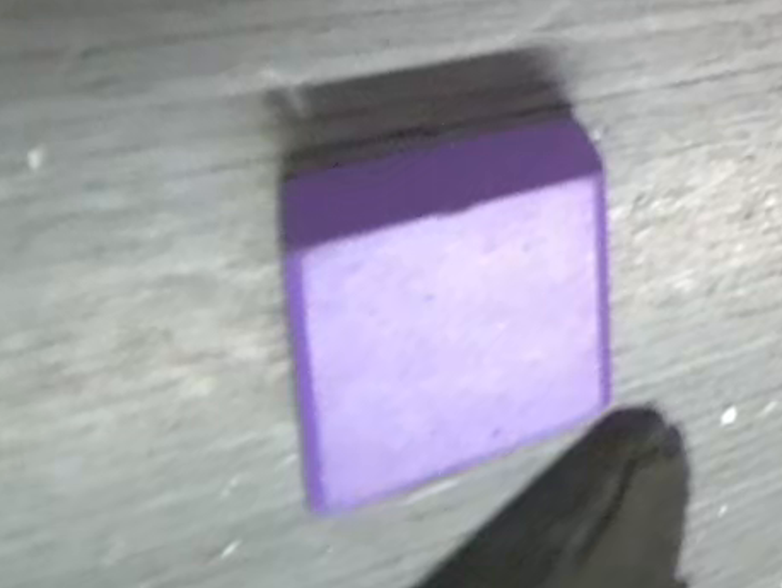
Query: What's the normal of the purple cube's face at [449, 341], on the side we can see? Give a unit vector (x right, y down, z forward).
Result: x=0.15, y=0.50, z=-0.86
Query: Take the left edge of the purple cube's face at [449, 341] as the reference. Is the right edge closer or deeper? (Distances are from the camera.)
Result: deeper
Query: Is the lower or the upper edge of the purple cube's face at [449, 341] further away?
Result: lower
